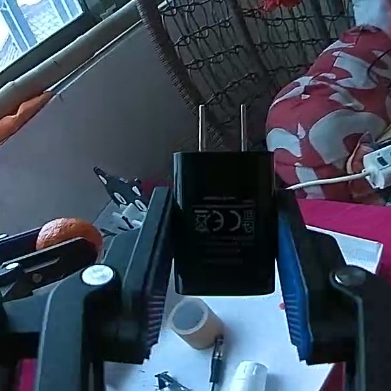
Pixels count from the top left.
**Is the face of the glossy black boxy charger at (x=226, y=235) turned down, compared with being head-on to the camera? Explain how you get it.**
Normal (right, down, forward): x=-0.10, y=0.15, z=-0.98
Result: yes

